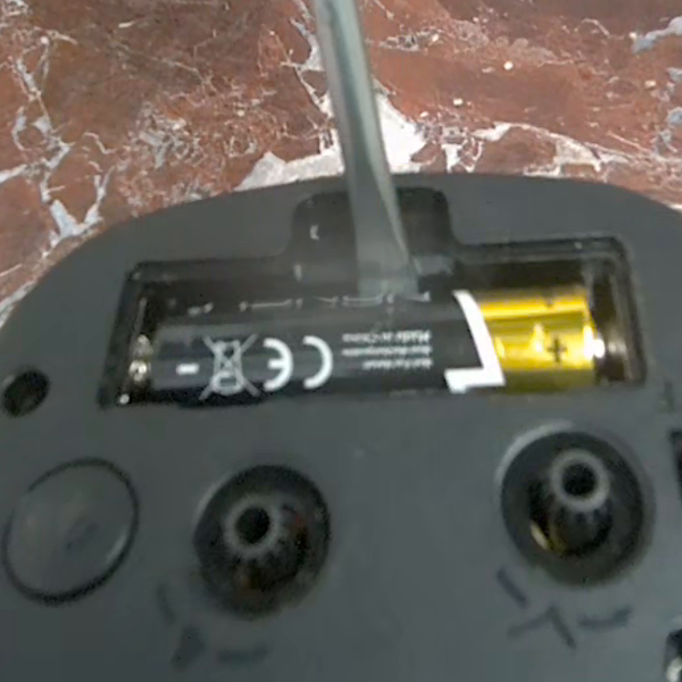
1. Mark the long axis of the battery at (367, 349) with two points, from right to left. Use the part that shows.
(610, 334) and (119, 363)
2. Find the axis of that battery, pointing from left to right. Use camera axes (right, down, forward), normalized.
x=1.00, y=-0.05, z=-0.08
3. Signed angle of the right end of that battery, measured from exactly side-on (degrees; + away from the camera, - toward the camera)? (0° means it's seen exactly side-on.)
-3
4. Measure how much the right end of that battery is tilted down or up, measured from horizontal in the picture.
Up by 3 deg
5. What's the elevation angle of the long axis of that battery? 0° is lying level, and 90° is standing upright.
3 deg
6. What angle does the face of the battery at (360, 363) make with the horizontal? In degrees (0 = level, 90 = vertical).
5 deg
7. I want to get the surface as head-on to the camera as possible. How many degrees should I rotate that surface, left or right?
Turn it right by 5 deg
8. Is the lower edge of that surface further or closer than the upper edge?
Closer
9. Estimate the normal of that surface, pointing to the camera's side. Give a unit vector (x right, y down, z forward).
x=-0.09, y=-0.45, z=-0.89
